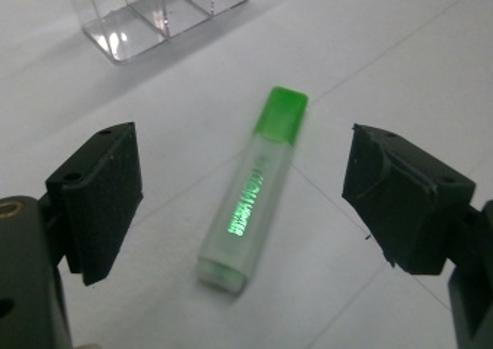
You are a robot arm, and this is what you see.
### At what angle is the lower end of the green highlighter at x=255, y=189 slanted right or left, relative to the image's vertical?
20° left

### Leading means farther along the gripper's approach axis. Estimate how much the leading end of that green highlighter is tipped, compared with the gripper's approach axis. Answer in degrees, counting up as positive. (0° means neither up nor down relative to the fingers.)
42

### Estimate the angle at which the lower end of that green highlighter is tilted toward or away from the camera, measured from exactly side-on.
31° toward

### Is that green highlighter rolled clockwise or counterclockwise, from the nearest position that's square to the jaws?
Clockwise

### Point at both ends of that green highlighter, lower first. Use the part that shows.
x=219, y=288 and x=291, y=89

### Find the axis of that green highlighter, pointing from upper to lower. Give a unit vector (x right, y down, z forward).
[-0.31, 0.81, -0.50]

